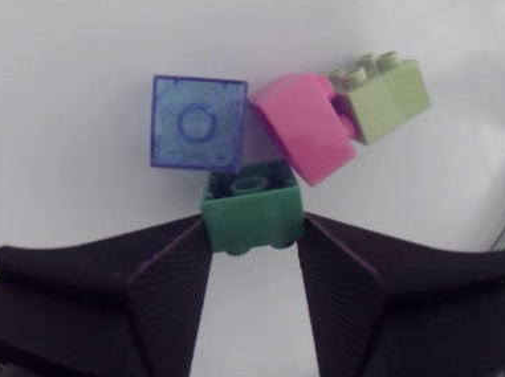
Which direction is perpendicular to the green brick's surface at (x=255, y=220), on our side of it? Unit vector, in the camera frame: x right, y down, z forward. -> [0.05, 0.33, -0.94]
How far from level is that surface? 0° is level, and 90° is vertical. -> 6°
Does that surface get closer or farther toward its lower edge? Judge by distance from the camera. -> farther
